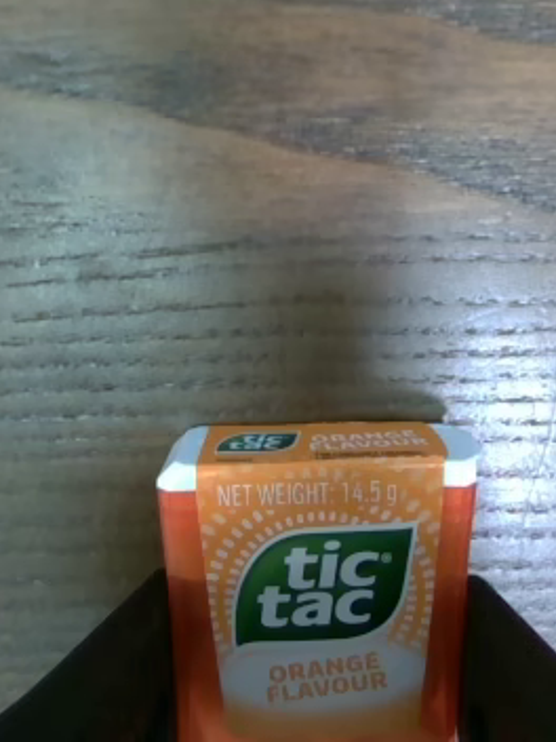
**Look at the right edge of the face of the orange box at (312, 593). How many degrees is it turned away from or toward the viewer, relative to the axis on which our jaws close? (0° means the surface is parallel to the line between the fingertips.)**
5° away.

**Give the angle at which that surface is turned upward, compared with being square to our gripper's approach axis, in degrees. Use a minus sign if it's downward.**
19

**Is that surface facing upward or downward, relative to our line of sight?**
Down.

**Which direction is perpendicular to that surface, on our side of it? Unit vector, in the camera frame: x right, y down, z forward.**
(-0.02, 0.15, -0.99)

